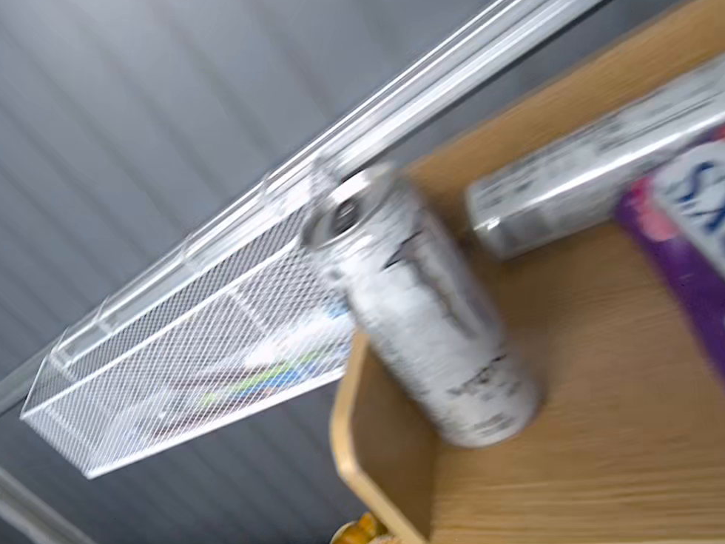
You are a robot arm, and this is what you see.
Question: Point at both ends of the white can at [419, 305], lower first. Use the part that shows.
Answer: [507, 438] and [339, 184]

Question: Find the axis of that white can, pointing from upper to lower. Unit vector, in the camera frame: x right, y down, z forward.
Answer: [0.53, 0.74, 0.41]

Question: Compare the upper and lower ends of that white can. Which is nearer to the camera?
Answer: upper

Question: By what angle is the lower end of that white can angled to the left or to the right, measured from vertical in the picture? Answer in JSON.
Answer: {"direction": "right", "degrees": 34}

